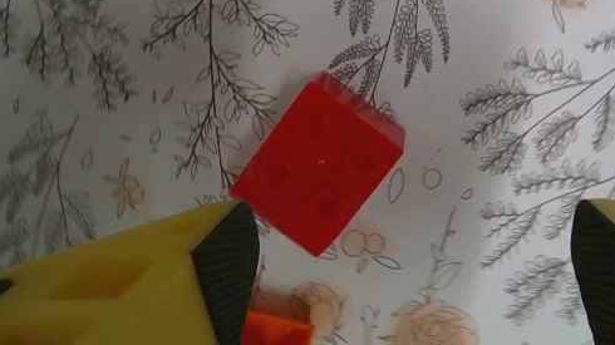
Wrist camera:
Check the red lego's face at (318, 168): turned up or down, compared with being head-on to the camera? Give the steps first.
Normal (right, down, forward): x=-0.25, y=0.38, z=-0.89
Result: down
